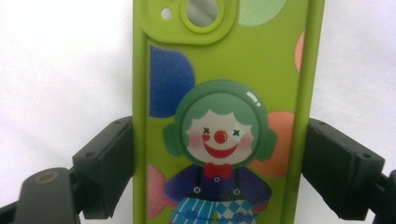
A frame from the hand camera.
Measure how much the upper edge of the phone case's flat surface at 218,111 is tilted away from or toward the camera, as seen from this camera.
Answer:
Toward by 8 degrees.
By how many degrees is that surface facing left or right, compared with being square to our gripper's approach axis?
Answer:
Left by 1 degree.
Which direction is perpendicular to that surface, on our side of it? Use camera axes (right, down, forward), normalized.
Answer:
[0.00, 0.14, -0.99]
